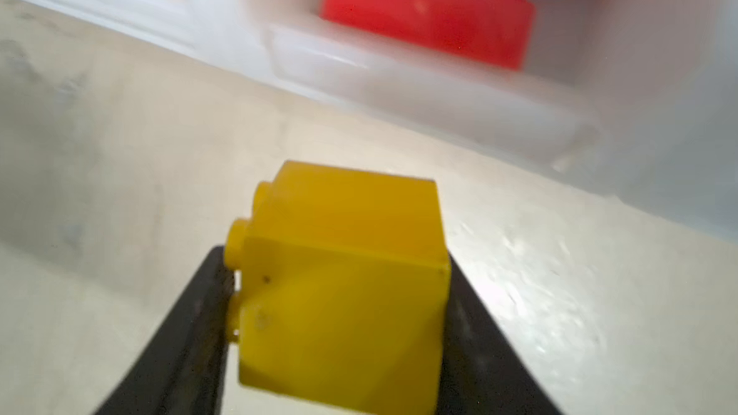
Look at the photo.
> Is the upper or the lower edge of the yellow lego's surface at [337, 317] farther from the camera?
the lower edge
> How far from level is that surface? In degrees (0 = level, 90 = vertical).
9 degrees
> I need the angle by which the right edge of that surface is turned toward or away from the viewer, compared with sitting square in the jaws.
9 degrees toward the viewer
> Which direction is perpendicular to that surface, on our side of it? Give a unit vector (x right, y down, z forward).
x=-0.07, y=0.42, z=-0.90
